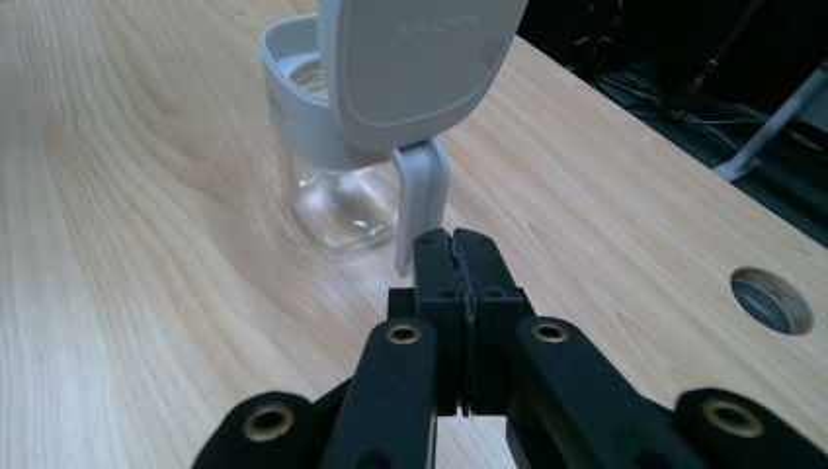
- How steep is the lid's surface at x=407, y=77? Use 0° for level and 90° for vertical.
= 90 deg
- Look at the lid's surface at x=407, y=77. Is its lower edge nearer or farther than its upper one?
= Farther
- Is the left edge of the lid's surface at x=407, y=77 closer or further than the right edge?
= Closer
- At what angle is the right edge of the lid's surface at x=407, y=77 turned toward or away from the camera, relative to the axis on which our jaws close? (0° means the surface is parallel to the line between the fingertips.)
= Away by 32 deg
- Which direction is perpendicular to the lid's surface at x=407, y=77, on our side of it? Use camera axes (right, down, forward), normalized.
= [0.54, 0.70, -0.47]
